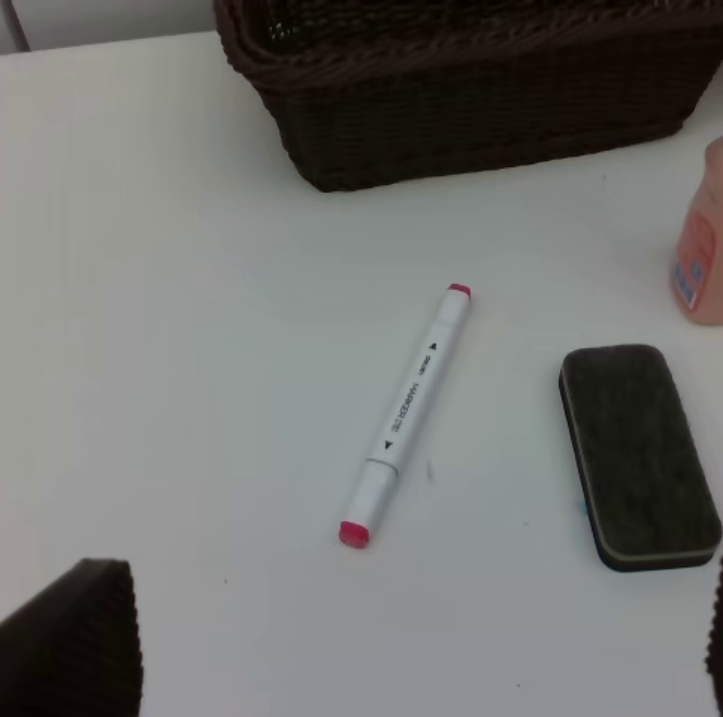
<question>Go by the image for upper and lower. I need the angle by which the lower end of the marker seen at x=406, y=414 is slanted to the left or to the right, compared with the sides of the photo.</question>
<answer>Left by 24 degrees</answer>
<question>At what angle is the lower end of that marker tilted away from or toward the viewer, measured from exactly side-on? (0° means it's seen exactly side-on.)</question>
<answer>Toward by 32 degrees</answer>
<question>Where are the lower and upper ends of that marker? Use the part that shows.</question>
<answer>x=349, y=545 and x=463, y=285</answer>
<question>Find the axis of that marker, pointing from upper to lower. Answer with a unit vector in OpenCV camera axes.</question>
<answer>[-0.37, 0.75, -0.54]</answer>
